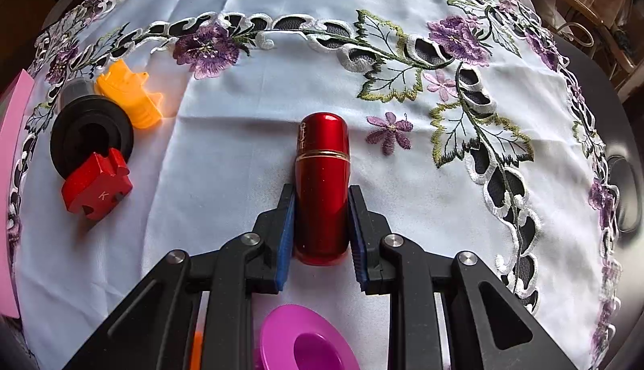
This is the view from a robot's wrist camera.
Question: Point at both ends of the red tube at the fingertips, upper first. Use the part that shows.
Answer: 318,112 and 325,265

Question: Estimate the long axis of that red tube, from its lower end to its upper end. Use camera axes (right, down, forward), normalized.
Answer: x=-0.04, y=-0.99, z=0.13

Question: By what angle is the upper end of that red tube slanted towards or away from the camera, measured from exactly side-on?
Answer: Away by 7°

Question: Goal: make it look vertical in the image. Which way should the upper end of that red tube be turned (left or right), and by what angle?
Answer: Turn it right by 2°

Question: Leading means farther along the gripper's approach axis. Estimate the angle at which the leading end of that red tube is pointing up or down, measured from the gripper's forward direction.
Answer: Up by 55°

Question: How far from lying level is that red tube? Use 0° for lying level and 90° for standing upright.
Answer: 7°

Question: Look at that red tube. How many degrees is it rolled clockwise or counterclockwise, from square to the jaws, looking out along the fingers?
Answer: Counterclockwise by 3°

